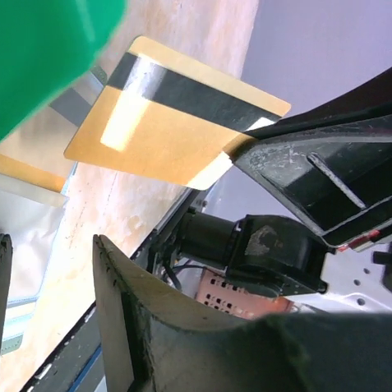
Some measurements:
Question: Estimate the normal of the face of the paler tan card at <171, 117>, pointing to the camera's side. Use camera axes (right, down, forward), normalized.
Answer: (0.46, 0.70, -0.54)

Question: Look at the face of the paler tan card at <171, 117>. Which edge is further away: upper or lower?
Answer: lower

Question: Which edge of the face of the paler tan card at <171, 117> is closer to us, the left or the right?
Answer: left

